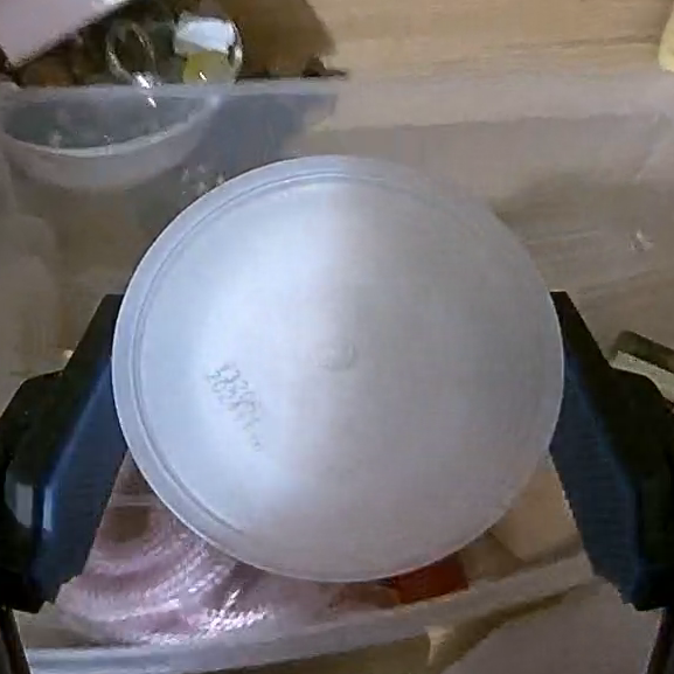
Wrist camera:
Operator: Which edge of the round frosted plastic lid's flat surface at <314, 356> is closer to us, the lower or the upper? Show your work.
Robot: Normal (right, down, forward): [0.06, -0.22, -0.97]
Result: the lower edge
